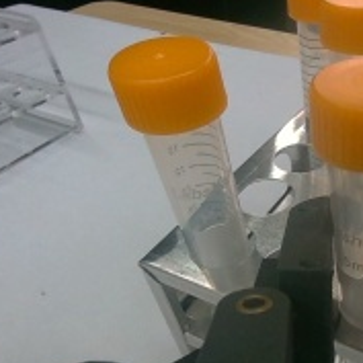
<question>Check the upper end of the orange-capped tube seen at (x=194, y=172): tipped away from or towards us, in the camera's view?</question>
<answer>towards us</answer>
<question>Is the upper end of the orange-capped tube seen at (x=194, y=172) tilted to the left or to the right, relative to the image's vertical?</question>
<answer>to the left</answer>
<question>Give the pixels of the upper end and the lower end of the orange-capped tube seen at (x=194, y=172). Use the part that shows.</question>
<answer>(x=156, y=38) and (x=229, y=292)</answer>
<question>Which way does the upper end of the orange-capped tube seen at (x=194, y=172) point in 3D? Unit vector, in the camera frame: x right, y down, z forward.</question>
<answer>(-0.22, -0.74, -0.63)</answer>
